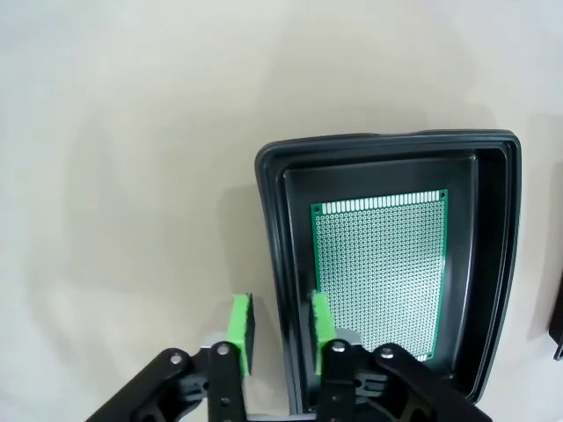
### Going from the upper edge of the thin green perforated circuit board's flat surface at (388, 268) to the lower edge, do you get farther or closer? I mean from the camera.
Farther

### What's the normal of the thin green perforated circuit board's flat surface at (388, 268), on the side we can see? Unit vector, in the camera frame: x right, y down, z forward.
(0.06, 0.21, -0.98)

